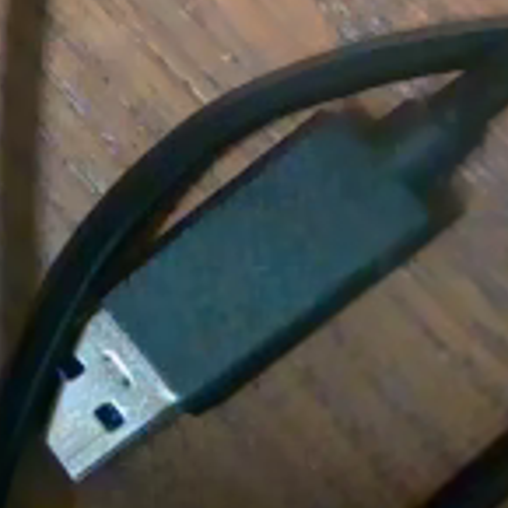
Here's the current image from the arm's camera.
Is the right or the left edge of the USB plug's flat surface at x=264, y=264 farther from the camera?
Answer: Right
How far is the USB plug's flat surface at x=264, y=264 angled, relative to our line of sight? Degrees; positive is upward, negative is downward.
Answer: 5
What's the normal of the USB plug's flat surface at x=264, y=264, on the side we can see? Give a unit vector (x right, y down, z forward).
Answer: [0.14, -0.10, -0.99]
